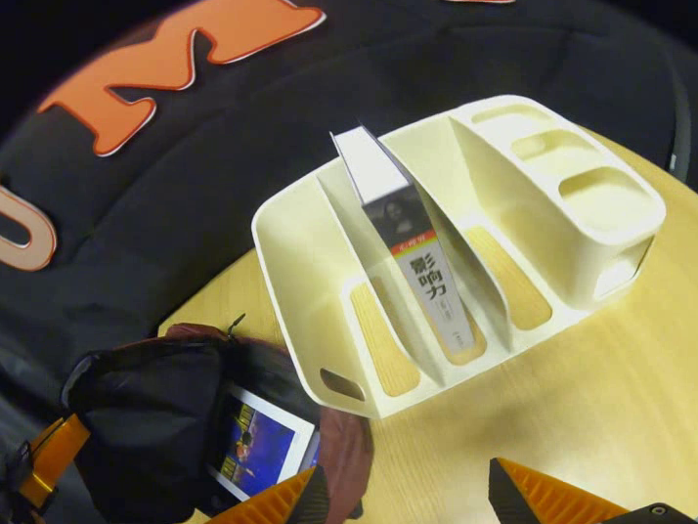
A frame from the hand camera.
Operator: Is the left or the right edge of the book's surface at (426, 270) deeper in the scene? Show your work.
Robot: Normal (right, down, forward): (0.18, 0.66, -0.73)
Result: the right edge
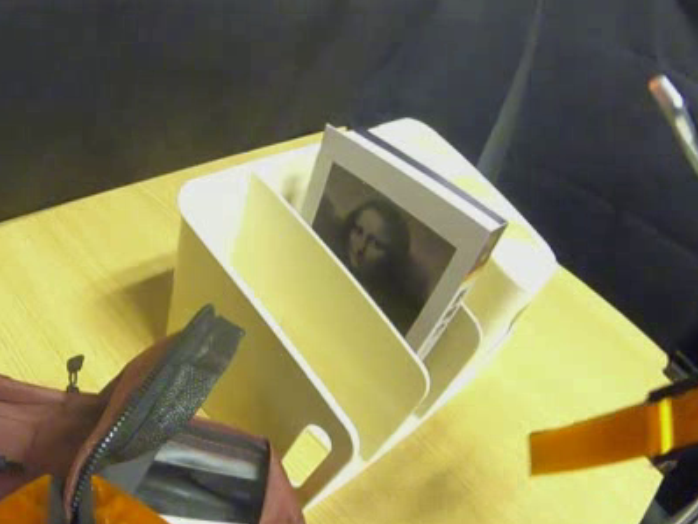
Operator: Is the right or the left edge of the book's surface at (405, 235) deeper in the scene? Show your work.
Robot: Normal (right, down, forward): (-0.69, 0.22, -0.69)
Result: the left edge
